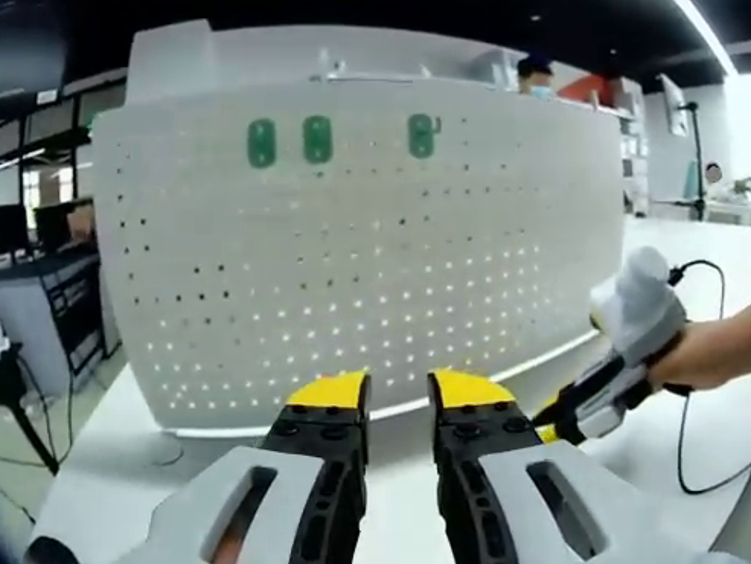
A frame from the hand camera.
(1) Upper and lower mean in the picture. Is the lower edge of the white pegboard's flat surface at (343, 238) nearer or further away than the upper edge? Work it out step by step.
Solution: Normal (right, down, forward): x=0.26, y=0.28, z=-0.93
Result: further away
